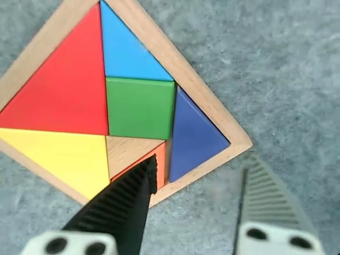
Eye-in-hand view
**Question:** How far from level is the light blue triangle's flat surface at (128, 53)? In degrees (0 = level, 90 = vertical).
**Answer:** 2 degrees.

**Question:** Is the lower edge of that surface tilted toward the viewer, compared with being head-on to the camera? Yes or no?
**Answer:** No.

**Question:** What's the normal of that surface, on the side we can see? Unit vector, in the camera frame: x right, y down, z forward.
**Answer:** x=-0.03, y=0.48, z=-0.87

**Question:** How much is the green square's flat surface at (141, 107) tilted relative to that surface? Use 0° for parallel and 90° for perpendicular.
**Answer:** 2 degrees.

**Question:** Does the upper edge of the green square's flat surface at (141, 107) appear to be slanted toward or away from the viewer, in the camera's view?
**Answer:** Toward the viewer.

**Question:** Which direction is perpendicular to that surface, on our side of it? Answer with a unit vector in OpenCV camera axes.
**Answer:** x=-0.04, y=0.51, z=-0.86

